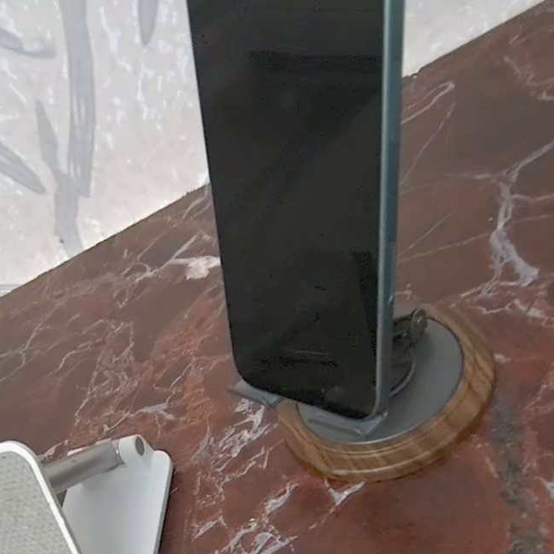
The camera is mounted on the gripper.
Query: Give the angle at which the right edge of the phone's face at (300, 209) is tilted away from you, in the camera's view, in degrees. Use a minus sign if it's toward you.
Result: -40
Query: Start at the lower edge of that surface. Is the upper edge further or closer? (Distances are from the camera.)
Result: closer
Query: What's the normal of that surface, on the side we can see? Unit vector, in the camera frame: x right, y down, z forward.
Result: x=-0.64, y=0.31, z=-0.70
